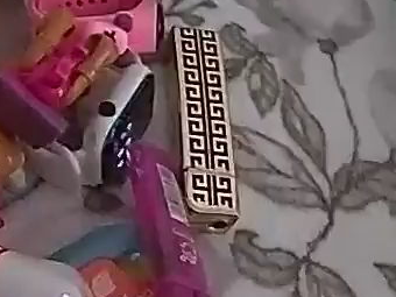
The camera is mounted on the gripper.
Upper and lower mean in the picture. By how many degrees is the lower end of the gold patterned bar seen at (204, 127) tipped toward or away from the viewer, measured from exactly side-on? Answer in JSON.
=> {"direction": "toward", "degrees": 32}
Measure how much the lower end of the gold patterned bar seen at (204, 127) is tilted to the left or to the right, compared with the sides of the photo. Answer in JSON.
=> {"direction": "right", "degrees": 5}
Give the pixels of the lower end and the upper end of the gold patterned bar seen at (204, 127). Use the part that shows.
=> (211, 234) and (193, 20)
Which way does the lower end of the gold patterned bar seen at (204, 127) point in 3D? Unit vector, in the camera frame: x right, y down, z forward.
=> [0.06, 0.86, -0.50]
